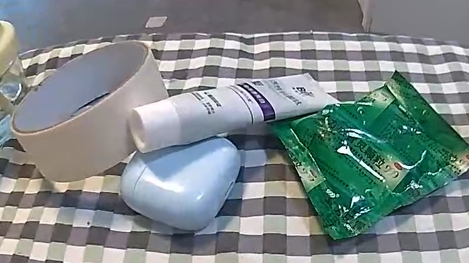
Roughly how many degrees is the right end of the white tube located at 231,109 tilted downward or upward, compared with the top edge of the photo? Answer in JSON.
{"direction": "up", "degrees": 13}
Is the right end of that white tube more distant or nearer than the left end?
more distant
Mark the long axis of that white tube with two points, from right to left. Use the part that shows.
334,87 and 130,135
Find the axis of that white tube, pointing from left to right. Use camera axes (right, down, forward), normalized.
x=0.77, y=-0.22, z=0.60
